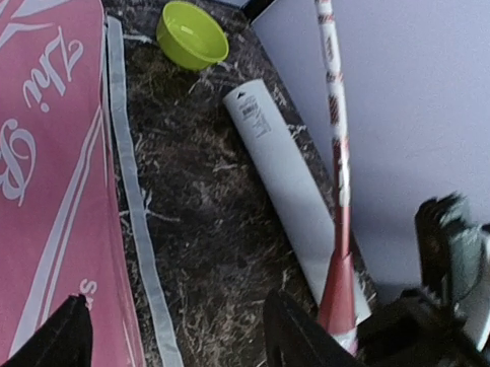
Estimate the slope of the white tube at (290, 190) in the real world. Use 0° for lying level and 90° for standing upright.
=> 4 degrees
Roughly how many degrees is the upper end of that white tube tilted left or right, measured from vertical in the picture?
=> Left by 22 degrees
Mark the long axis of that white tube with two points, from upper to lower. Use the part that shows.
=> (243, 85) and (331, 298)
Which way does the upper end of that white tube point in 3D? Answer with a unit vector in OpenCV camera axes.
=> [-0.39, -0.92, 0.03]
